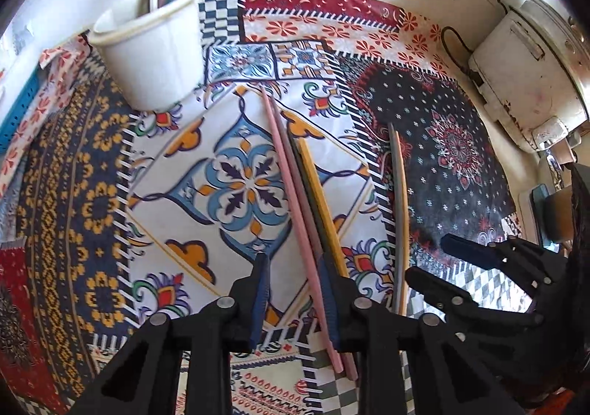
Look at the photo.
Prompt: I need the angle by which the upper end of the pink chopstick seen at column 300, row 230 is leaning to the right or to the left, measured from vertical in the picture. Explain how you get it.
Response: Ends: upper column 264, row 85; lower column 336, row 373
Result: left by 14°

